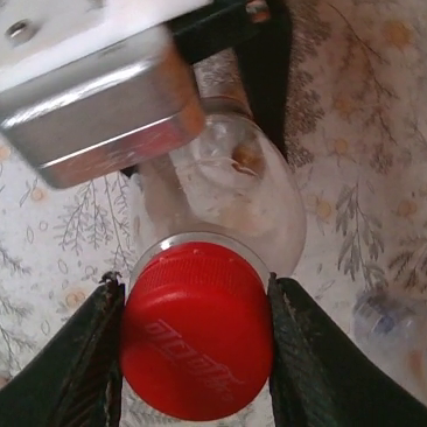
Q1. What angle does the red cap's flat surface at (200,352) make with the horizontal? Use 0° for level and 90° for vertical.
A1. 16°

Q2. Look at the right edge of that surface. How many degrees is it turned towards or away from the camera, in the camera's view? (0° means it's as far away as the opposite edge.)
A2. 5° towards

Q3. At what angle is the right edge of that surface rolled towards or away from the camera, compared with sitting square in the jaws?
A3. 6° towards

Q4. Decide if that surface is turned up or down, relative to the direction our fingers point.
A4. up

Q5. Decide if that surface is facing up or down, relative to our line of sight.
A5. down

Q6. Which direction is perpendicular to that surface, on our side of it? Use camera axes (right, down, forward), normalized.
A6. x=-0.04, y=0.36, z=-0.93

